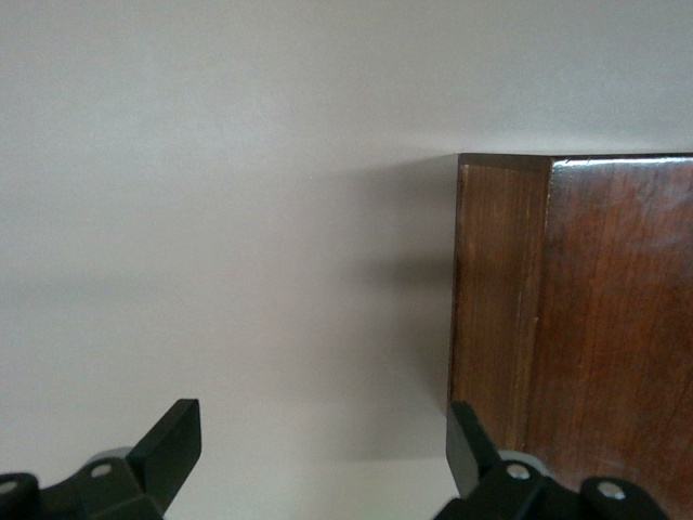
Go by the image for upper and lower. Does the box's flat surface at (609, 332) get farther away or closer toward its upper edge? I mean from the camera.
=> Closer
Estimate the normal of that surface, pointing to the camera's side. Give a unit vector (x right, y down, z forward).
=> (0.03, 0.24, -0.97)
